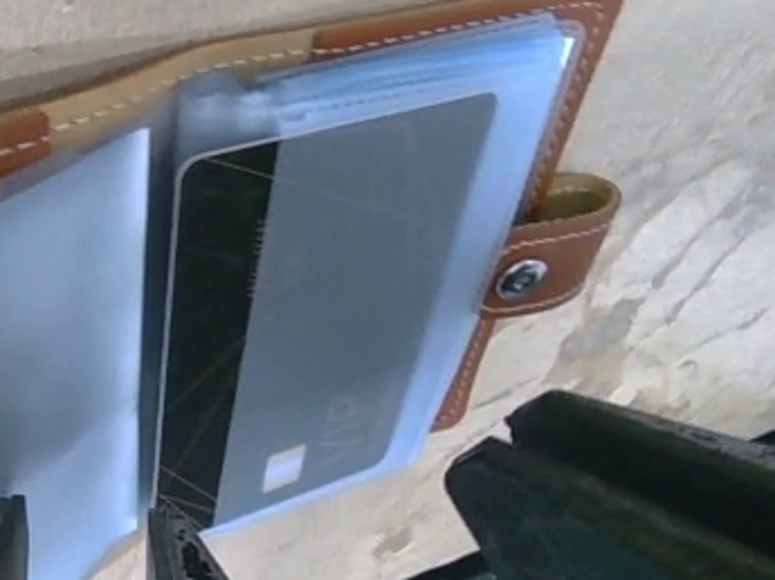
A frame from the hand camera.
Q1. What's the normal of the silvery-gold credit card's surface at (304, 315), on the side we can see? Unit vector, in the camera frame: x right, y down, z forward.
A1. [0.59, 0.58, -0.56]

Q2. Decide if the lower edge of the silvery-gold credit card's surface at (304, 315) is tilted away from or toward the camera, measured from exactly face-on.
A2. away from the camera

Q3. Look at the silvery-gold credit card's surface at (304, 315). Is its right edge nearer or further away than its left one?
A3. further away

